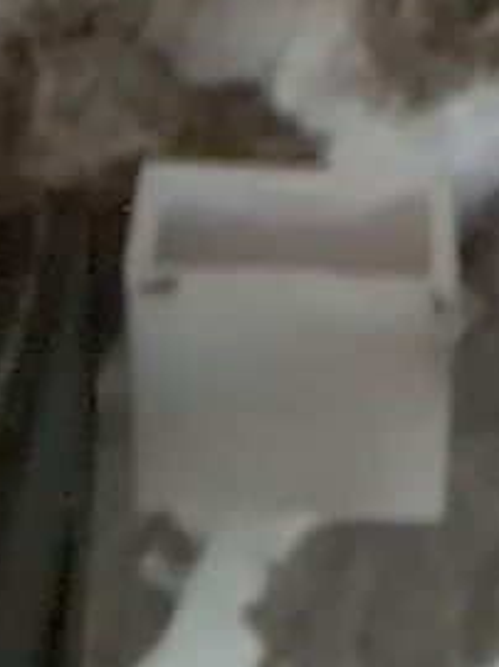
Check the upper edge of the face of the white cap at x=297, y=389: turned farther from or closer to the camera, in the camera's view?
closer to the camera
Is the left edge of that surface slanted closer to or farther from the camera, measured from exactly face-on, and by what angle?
5 deg farther from the camera
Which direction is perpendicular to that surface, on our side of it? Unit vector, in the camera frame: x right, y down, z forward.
x=-0.08, y=0.74, z=-0.67
